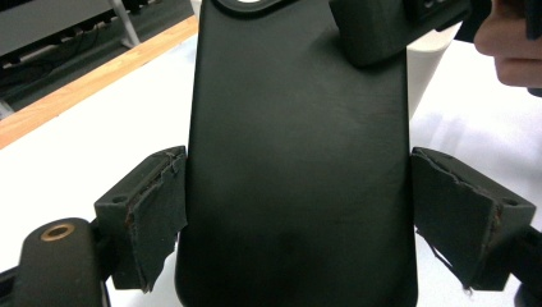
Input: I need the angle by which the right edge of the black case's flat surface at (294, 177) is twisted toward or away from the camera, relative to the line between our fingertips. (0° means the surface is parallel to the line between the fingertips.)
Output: Toward by 7°
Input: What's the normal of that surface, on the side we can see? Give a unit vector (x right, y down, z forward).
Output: (-0.13, -0.11, -0.99)
